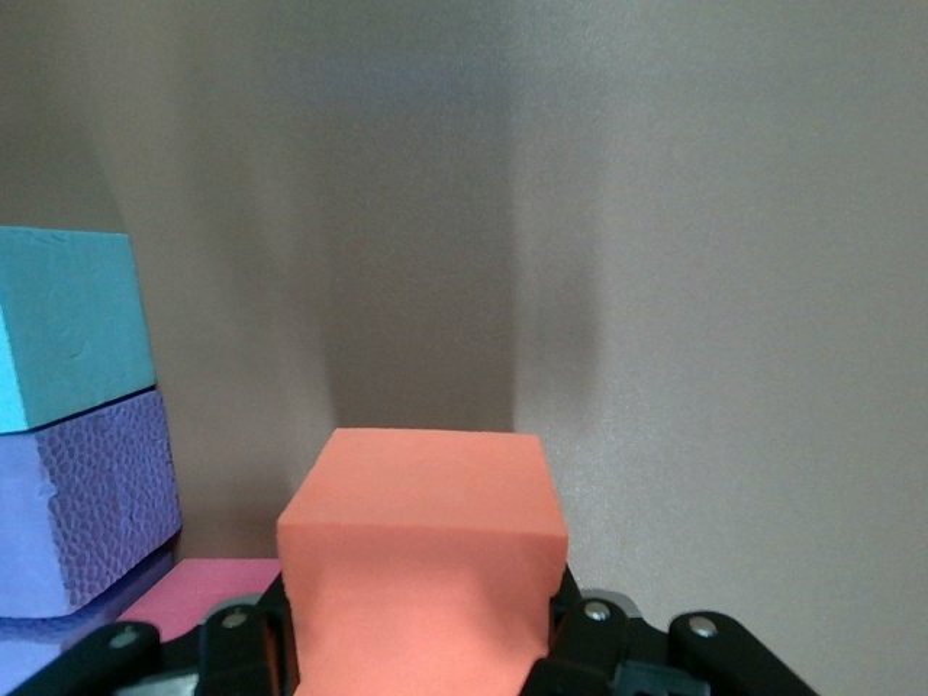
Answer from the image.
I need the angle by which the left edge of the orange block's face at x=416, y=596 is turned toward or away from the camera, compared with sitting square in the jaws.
1 degree toward the camera
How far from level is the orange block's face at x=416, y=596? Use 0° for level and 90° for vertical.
8 degrees
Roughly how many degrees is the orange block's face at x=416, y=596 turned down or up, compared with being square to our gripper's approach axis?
7 degrees down
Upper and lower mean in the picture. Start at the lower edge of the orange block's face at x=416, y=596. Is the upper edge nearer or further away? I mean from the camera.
Nearer
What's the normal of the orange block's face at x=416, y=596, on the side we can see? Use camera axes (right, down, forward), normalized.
x=0.02, y=0.23, z=-0.97
